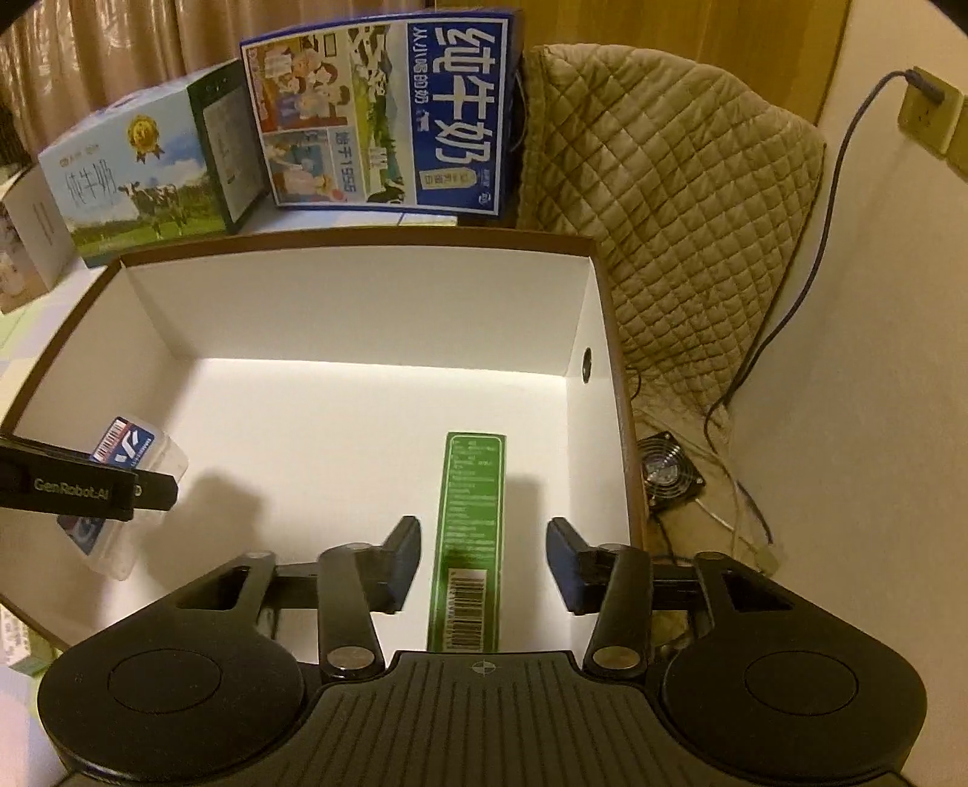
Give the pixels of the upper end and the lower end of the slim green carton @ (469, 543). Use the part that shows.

(479, 432) and (459, 654)

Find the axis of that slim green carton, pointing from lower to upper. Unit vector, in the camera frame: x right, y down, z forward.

x=0.07, y=-0.78, z=0.62

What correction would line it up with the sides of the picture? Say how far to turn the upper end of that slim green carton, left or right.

turn it left by 5°

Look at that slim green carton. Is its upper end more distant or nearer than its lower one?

more distant

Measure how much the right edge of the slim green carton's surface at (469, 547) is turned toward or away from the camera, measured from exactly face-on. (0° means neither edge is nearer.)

toward by 2°

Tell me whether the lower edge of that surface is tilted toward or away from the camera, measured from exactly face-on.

toward

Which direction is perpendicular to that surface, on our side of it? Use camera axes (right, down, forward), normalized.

x=-0.01, y=-0.63, z=-0.78

